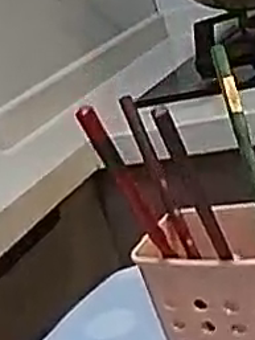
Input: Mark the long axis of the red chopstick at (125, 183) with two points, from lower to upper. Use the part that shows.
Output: (171, 258) and (82, 107)
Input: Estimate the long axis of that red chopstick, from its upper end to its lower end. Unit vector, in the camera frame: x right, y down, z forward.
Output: x=0.41, y=0.71, z=0.57
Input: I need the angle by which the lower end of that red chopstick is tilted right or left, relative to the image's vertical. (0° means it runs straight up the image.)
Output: 30° right
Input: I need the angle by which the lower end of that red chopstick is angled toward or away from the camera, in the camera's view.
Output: 36° away
